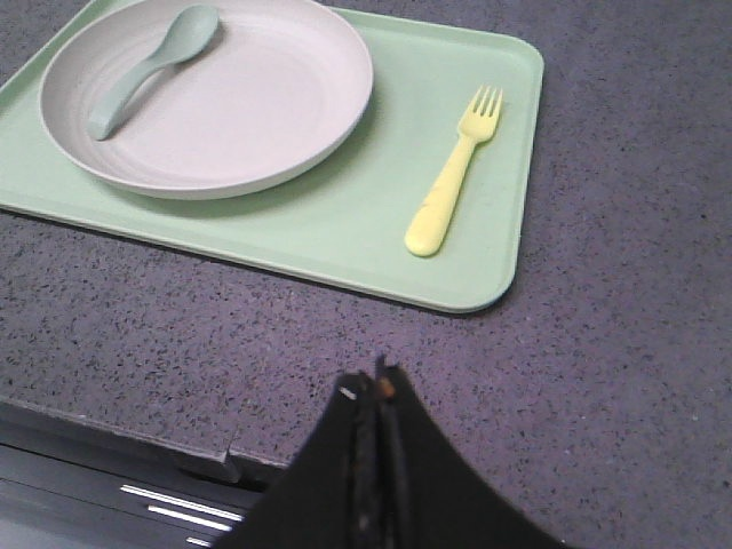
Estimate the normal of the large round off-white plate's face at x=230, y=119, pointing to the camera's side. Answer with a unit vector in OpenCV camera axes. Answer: [0.01, -0.55, -0.83]
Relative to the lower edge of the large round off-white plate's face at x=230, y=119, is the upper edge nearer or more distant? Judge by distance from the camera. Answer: more distant
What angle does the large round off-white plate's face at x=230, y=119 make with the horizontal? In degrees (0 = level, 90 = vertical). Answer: 1 degree
